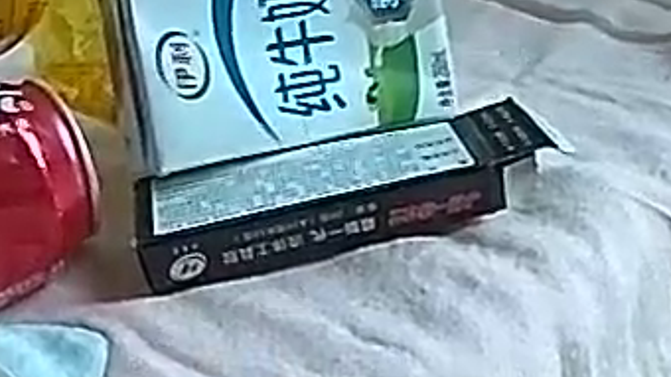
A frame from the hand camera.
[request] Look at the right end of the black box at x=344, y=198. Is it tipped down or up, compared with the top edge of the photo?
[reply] Up.
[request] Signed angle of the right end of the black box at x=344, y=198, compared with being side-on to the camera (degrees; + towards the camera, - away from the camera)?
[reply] -4
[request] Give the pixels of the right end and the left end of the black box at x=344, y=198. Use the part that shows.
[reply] x=553, y=151 and x=136, y=248
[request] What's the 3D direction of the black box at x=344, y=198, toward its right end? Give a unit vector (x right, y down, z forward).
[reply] [0.97, -0.22, 0.07]
